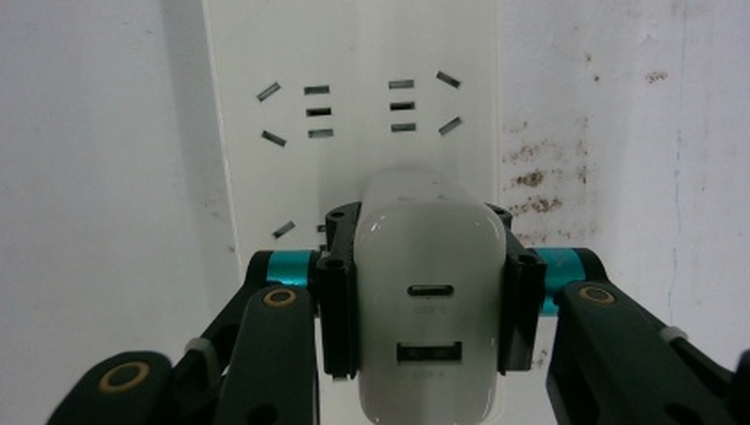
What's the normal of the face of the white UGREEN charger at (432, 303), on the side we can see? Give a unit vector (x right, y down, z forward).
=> x=0.01, y=0.17, z=-0.99
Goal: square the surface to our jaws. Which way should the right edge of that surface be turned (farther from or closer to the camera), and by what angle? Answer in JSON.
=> {"turn": "none", "degrees": 0}
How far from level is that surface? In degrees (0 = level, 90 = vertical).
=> 1 degree.
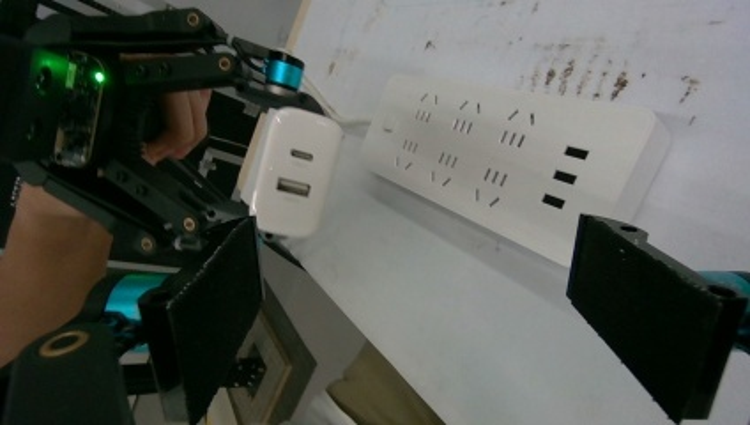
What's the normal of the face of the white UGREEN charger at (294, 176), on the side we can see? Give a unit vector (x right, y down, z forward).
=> x=0.16, y=0.21, z=-0.96
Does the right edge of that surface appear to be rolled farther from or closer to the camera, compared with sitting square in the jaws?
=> Farther.
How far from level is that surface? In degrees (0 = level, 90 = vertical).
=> 63 degrees.
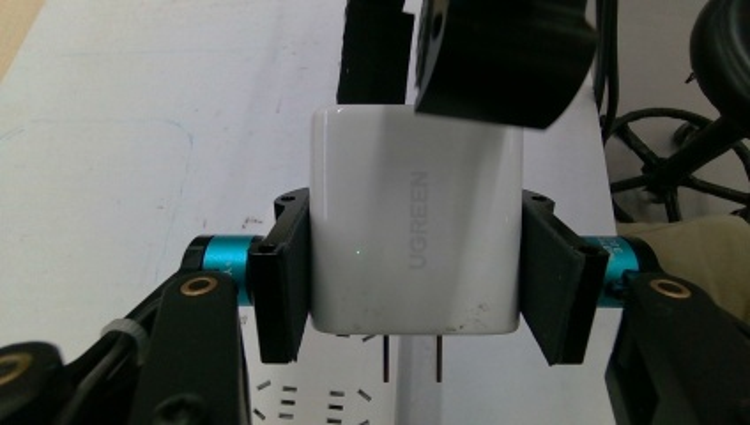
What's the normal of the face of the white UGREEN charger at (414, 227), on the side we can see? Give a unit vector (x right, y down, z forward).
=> x=-0.02, y=0.06, z=-1.00
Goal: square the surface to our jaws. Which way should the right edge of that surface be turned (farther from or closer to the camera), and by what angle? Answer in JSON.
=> {"turn": "farther", "degrees": 1}
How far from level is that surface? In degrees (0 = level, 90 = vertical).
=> 25 degrees.
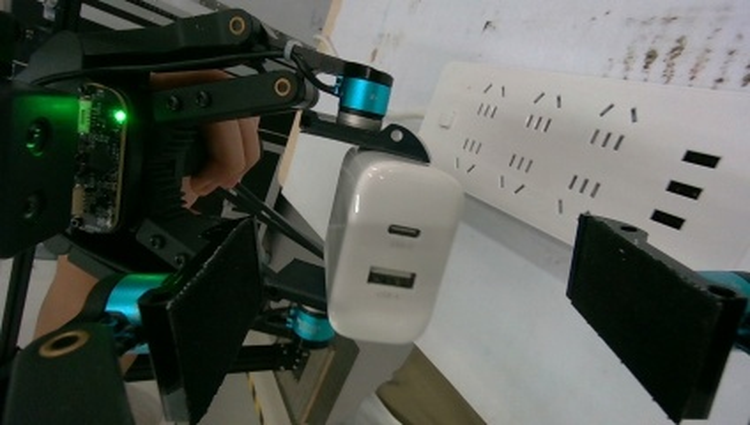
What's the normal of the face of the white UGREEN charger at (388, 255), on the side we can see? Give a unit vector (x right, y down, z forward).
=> x=0.03, y=0.27, z=-0.96
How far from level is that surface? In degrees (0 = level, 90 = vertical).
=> 61 degrees.
